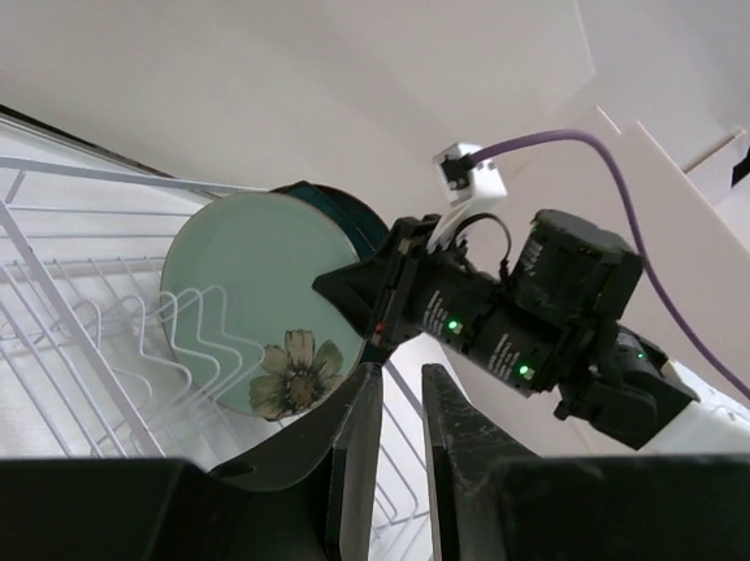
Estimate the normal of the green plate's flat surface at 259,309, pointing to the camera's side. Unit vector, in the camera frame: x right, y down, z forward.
[-0.20, 0.02, -0.98]
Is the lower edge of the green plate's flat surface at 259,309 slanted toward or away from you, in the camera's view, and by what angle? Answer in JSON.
{"direction": "away", "degrees": 5}
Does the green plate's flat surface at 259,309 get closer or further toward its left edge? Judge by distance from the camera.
further
